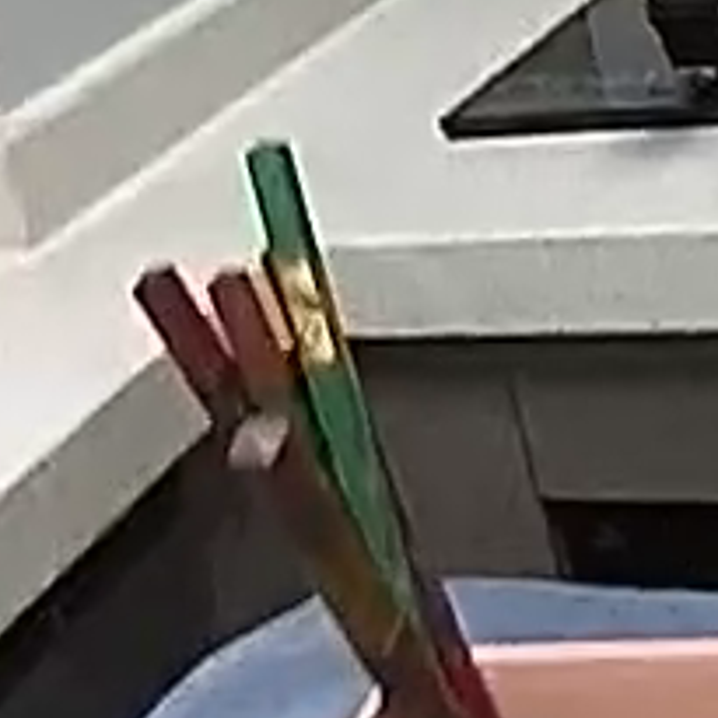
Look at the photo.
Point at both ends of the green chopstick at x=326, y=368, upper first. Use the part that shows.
x=261, y=142 and x=396, y=592
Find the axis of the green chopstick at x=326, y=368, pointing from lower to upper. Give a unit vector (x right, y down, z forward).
[-0.29, -0.96, 0.00]
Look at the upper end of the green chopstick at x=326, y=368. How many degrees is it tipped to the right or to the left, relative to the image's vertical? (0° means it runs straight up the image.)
To the left by 17 deg
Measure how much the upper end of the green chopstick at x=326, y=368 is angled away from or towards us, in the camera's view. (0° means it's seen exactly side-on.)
0 deg
